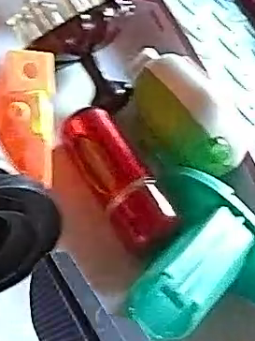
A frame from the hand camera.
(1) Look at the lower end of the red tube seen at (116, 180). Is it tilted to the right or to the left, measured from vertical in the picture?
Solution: right
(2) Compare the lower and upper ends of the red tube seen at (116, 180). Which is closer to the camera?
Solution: lower
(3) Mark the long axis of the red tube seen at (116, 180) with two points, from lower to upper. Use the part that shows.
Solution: (157, 247) and (73, 113)
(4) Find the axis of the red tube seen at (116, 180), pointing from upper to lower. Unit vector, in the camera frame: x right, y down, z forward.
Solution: [0.51, 0.75, -0.41]
